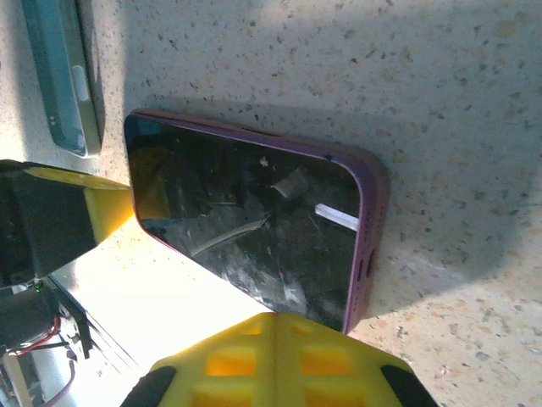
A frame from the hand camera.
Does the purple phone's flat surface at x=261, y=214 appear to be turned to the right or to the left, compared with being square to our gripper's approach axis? to the left
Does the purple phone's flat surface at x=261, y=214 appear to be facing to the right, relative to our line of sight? nope
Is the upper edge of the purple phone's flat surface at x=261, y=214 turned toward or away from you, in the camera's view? toward me
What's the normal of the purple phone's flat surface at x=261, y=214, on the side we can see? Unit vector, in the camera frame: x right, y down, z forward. x=-0.66, y=0.27, z=-0.70
